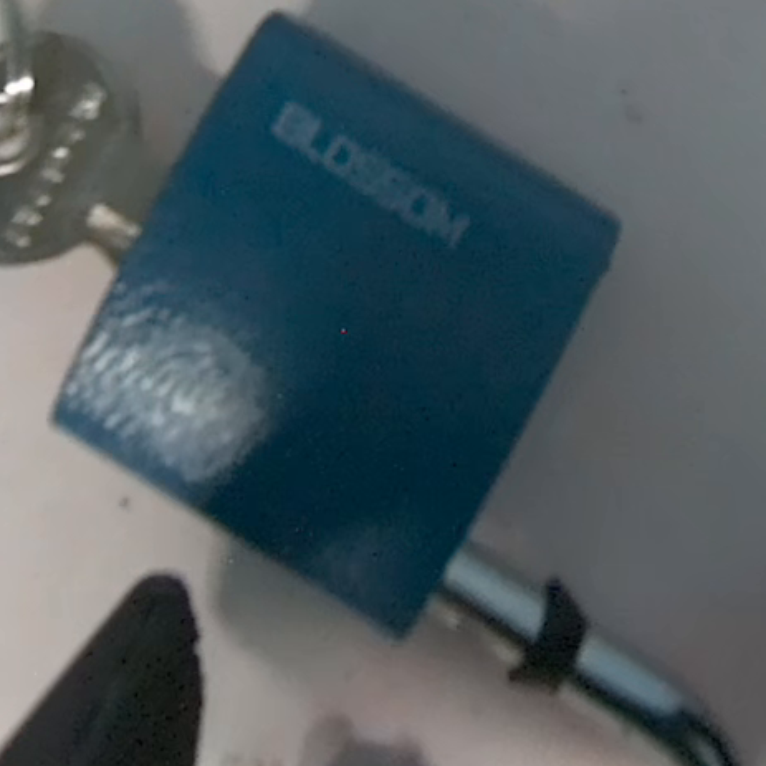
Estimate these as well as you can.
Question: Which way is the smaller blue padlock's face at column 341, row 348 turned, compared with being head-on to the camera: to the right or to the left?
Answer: left

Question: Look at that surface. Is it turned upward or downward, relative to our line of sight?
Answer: down

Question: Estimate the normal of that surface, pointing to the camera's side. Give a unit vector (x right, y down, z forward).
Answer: [-0.13, 0.29, -0.95]

